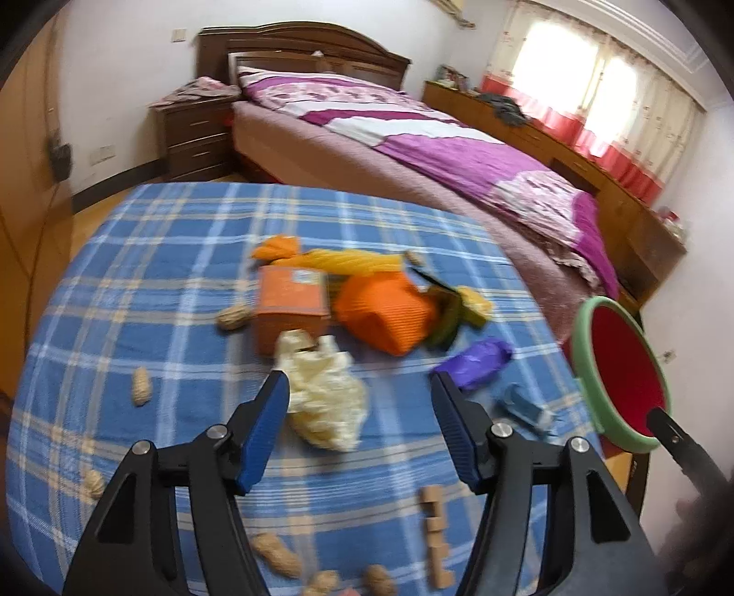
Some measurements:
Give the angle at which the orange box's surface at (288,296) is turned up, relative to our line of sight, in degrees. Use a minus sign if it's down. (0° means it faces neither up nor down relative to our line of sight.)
43
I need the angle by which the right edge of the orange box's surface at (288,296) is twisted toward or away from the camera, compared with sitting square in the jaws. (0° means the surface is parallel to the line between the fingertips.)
away by 13 deg
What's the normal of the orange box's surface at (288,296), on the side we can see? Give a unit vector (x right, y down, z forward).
(0.25, -0.68, -0.69)
